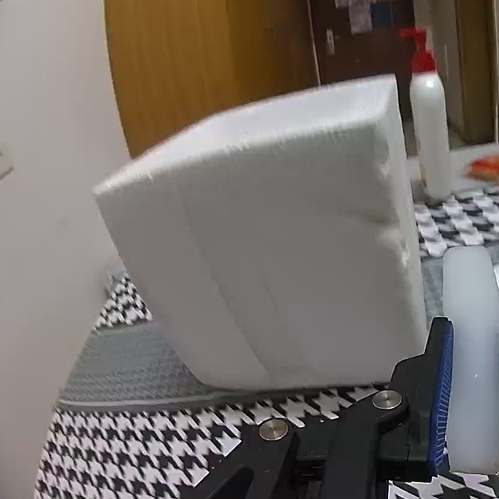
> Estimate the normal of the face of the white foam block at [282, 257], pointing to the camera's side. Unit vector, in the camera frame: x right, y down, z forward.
(-0.32, 0.53, -0.78)
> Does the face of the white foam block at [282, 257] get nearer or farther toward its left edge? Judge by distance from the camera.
farther
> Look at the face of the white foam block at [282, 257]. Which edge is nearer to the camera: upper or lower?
upper
